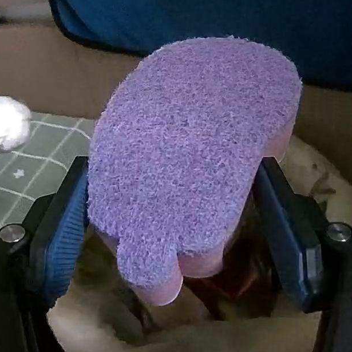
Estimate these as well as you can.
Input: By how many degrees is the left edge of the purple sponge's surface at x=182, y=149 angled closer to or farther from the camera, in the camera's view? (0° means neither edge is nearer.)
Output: 5 degrees farther
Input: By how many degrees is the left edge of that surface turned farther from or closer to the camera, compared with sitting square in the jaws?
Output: 5 degrees farther
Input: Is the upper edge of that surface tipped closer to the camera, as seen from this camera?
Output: No
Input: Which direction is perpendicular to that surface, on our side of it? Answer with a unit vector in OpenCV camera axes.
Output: (-0.08, -0.52, -0.85)
